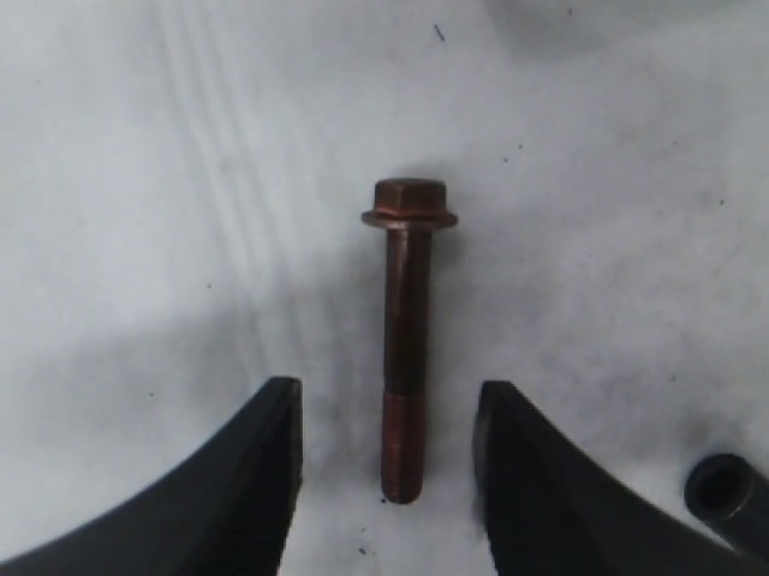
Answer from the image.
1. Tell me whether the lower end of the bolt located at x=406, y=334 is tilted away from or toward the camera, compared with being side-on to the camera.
away
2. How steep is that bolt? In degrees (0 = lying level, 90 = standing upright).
2 degrees
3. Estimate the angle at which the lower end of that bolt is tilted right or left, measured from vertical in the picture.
left by 2 degrees
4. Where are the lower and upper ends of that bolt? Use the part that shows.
x=401, y=503 and x=410, y=178
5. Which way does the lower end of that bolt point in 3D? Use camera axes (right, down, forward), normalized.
[-0.02, 0.98, 0.21]
